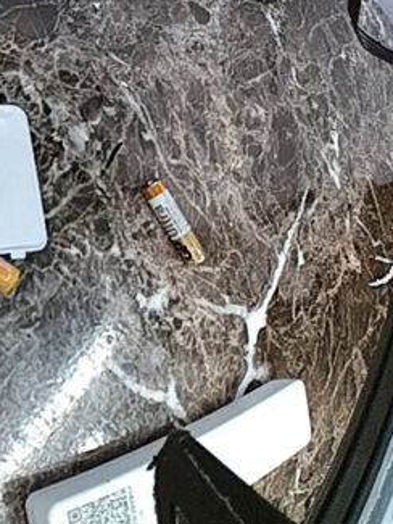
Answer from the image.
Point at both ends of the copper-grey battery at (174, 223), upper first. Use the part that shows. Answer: (148, 183) and (200, 263)
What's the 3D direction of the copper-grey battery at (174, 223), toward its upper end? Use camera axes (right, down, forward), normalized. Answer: [-0.53, -0.80, -0.28]
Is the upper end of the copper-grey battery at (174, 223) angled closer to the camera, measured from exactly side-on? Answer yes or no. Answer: Yes
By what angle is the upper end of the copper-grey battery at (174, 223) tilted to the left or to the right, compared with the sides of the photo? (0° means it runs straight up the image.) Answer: 33° left
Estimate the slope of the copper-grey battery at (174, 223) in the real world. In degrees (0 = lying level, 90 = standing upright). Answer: 2°
